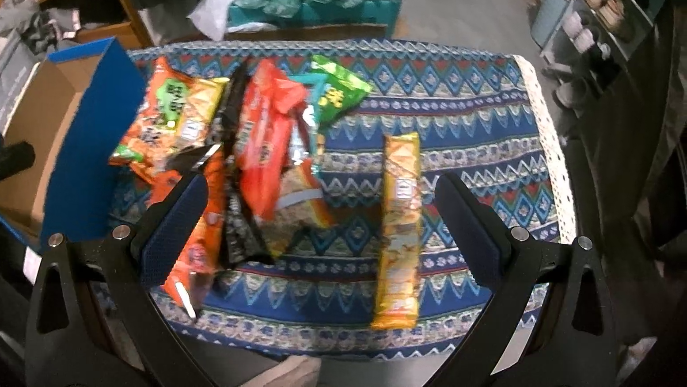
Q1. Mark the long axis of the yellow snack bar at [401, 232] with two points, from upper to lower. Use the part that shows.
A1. [401, 133] and [393, 329]

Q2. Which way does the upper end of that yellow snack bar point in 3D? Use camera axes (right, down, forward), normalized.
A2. x=0.10, y=-0.93, z=0.35

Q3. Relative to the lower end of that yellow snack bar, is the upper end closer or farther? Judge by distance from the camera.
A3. farther

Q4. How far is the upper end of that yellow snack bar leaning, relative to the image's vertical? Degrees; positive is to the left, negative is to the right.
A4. -2

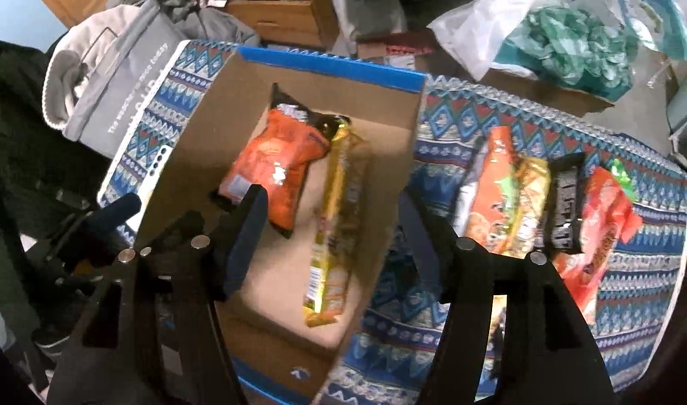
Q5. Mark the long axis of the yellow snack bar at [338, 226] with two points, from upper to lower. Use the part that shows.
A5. [353, 122] and [320, 328]

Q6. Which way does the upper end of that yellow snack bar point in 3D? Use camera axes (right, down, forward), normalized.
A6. x=0.14, y=-0.98, z=0.16

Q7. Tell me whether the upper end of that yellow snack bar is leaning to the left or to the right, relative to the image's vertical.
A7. right

